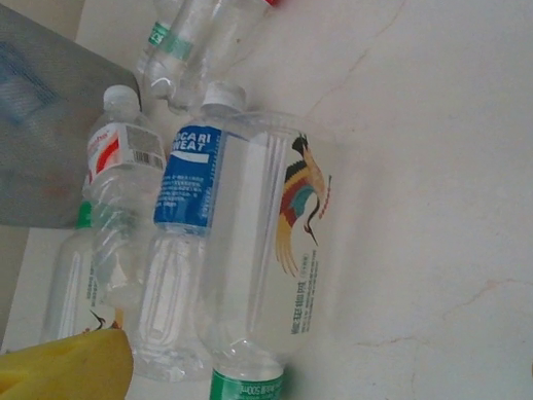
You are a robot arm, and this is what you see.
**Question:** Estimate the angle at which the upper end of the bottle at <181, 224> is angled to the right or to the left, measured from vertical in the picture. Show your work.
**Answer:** Ends: upper <210, 79>; lower <152, 380>
Result: 11° right

